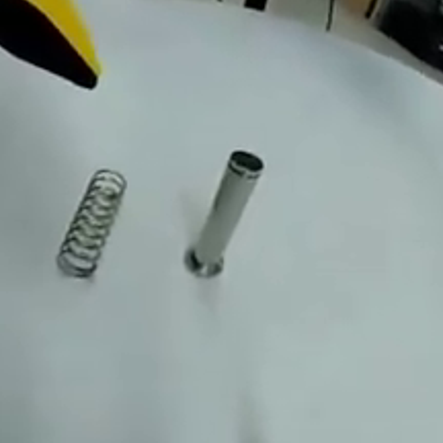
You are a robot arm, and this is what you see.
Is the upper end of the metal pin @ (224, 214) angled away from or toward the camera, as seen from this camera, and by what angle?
Toward by 44°.
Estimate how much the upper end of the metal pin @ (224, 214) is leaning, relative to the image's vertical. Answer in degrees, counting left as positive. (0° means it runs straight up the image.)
-23
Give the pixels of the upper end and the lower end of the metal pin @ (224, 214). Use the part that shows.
(249, 153) and (197, 275)
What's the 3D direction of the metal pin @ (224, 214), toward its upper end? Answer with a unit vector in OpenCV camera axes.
x=0.29, y=-0.66, z=-0.69
